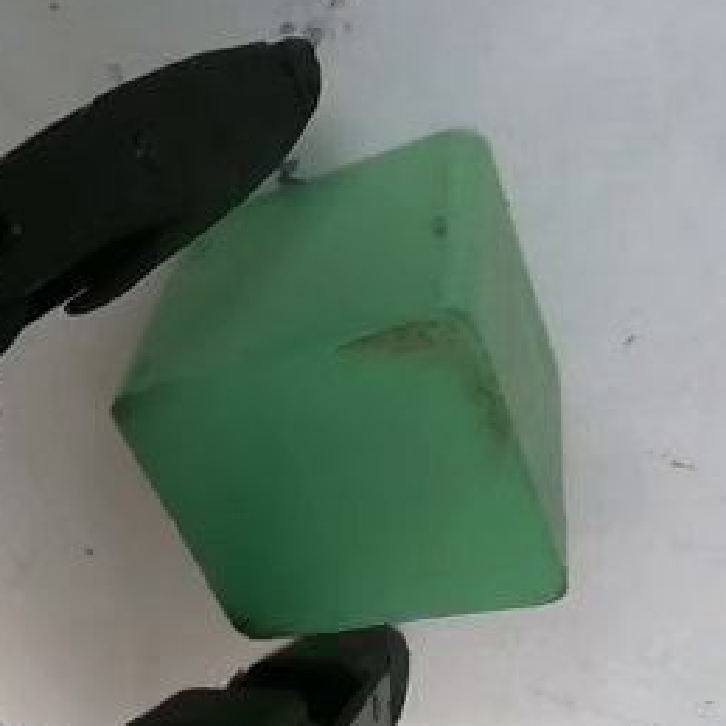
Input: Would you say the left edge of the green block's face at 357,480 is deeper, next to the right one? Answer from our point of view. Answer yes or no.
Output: yes
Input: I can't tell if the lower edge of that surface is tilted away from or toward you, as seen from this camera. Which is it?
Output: away from me
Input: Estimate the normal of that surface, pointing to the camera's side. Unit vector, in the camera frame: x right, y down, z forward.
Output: [-0.13, 0.54, -0.83]
